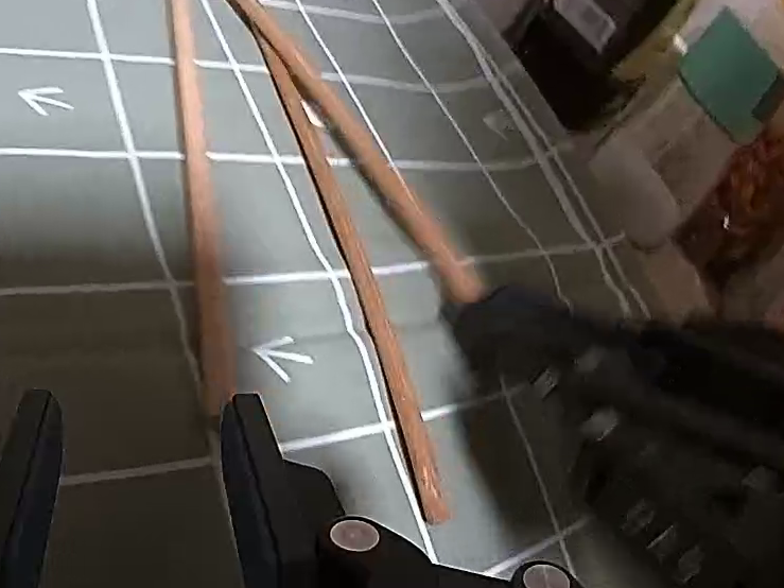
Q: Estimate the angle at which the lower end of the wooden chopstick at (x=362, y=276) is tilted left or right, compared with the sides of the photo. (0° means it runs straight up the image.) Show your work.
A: Ends: lower (x=440, y=523); upper (x=263, y=36)
Result: Right by 20°
